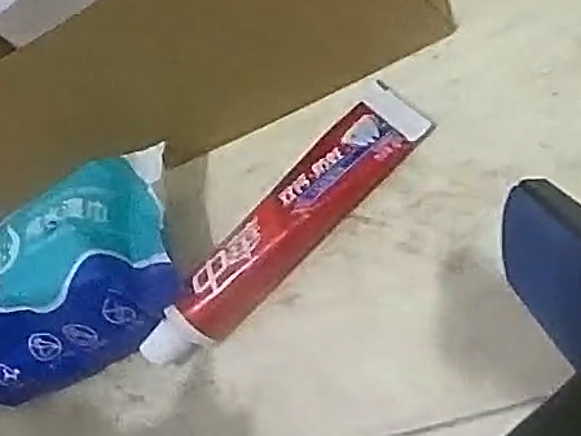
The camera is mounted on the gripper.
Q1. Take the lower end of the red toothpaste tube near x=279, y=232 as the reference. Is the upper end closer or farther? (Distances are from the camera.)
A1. Closer

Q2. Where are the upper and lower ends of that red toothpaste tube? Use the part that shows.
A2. x=404, y=97 and x=150, y=362

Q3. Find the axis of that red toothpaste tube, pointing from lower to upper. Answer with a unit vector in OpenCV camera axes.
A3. [0.68, -0.72, -0.12]

